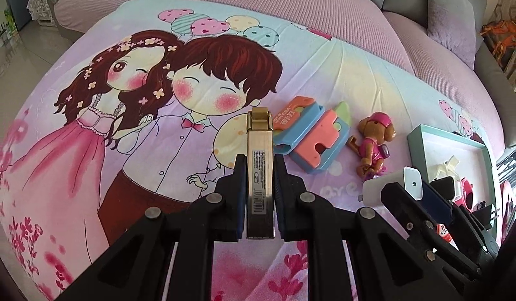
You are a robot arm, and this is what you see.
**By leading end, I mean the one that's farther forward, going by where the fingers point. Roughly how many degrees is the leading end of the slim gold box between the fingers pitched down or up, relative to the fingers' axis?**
Up by 46°.

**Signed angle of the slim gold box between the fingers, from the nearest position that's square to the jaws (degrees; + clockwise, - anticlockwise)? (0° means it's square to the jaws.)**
-1

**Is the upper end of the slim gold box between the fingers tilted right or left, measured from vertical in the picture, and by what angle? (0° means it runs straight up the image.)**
Left by 1°.

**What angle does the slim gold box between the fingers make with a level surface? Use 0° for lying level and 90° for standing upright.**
6°.

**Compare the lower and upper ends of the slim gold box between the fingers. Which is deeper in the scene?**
Upper.

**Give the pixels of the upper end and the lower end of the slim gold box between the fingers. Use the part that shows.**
259,107 and 261,239

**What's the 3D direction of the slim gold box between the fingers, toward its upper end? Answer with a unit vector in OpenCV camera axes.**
x=-0.01, y=-0.96, z=0.30

